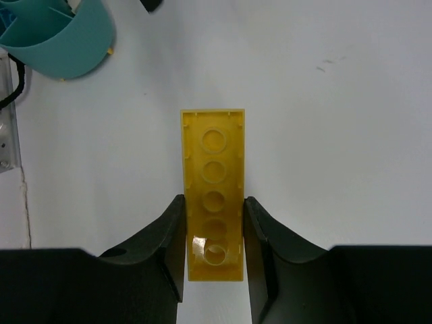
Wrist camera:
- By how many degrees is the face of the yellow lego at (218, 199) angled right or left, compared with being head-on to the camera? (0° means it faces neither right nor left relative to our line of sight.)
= 0 degrees
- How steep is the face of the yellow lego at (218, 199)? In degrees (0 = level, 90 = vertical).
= 25 degrees
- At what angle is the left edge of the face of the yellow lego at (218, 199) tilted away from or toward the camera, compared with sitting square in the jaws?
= 0 degrees
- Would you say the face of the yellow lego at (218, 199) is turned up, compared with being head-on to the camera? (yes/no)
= no
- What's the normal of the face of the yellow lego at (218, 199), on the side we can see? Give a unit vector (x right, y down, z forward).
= x=-0.01, y=0.18, z=-0.98
